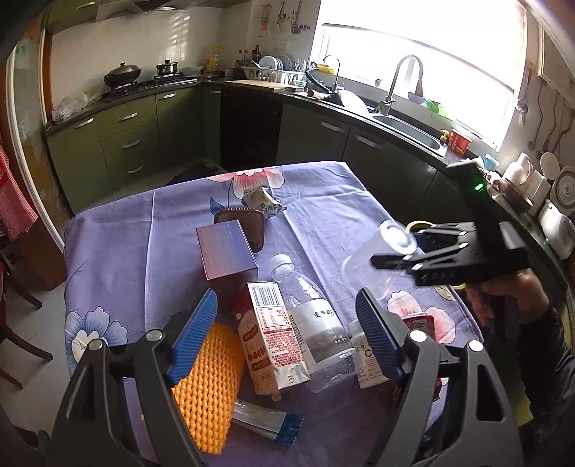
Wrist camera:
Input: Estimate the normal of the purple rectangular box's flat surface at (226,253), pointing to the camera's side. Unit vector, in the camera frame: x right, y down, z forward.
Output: (0.14, -0.69, -0.71)
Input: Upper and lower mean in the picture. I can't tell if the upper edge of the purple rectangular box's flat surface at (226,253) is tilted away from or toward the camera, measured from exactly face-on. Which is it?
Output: Away.
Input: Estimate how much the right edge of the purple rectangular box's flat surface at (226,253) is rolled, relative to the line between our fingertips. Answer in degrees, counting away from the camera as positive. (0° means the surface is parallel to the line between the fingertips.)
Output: 7
